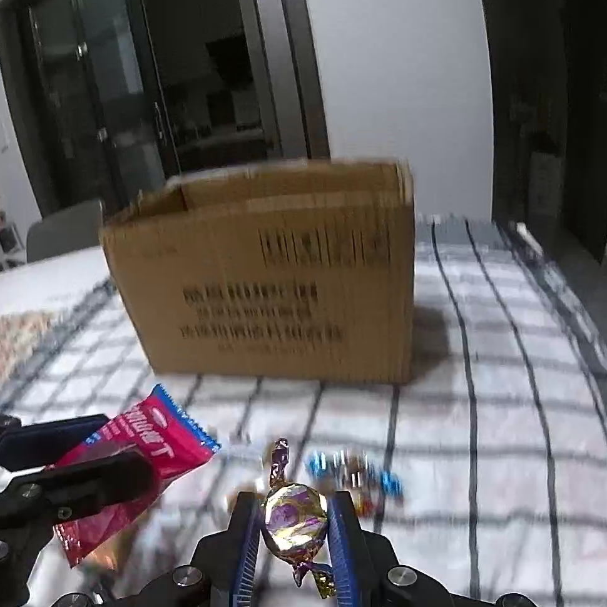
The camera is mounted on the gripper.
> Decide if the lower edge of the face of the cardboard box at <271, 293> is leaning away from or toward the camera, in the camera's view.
away
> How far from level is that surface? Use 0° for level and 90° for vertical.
88 degrees
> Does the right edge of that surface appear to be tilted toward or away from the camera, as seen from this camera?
toward
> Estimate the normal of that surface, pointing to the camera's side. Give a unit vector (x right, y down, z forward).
[-0.22, 0.53, -0.82]
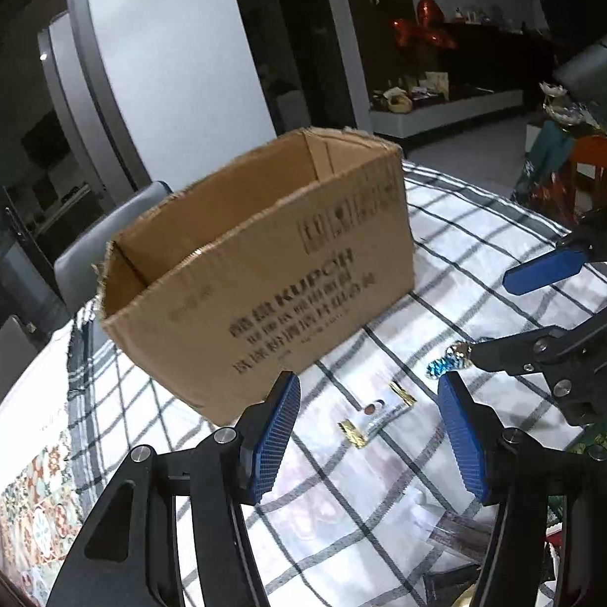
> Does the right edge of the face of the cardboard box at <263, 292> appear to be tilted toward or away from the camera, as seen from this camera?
away
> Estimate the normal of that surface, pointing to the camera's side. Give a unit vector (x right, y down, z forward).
[0.48, 0.54, -0.69]
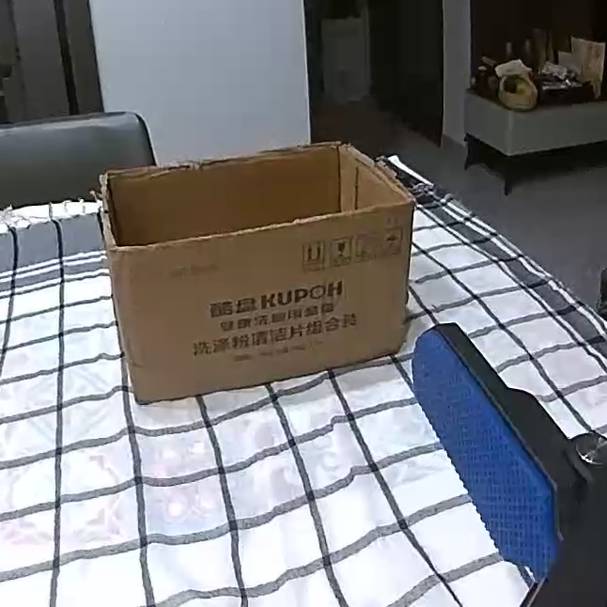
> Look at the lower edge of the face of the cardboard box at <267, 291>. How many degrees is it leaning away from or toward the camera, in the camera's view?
away by 34 degrees
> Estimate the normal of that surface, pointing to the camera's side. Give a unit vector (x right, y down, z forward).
[0.31, 0.56, -0.77]
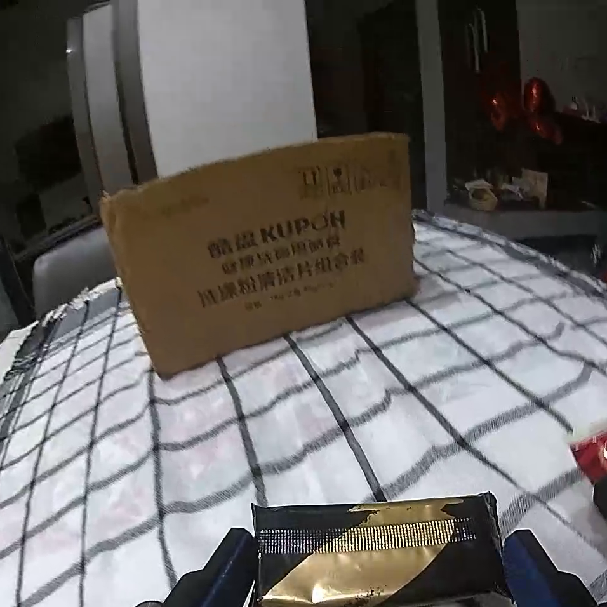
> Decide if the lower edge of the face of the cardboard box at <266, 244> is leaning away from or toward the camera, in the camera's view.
away
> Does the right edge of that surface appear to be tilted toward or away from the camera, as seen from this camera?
away
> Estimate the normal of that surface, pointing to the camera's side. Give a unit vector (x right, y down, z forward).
[0.30, 0.37, -0.88]
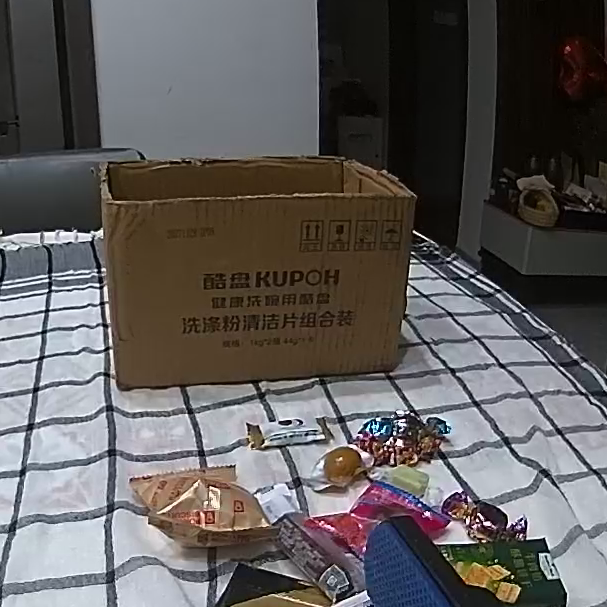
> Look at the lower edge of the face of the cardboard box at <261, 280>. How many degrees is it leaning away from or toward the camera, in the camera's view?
away by 23 degrees
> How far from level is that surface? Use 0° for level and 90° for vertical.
88 degrees
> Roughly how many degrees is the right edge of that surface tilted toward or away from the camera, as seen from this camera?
away by 14 degrees
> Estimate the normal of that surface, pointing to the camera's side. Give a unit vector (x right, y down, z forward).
[0.28, 0.42, -0.86]
